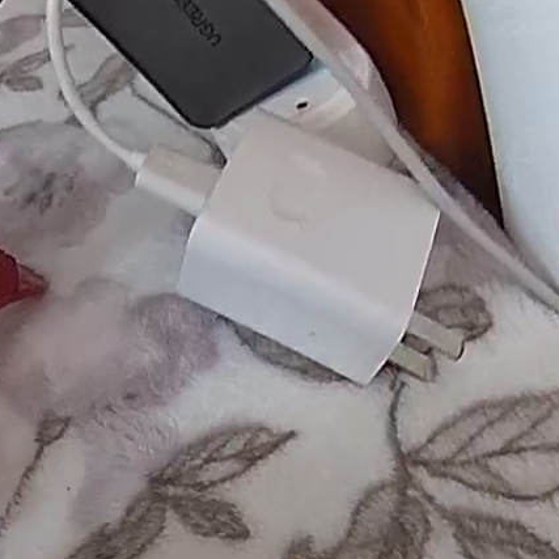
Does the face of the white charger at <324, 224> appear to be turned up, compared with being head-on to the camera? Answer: yep
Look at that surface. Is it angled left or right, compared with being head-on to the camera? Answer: right
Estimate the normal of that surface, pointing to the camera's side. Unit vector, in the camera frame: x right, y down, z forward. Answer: [0.25, -0.55, -0.80]
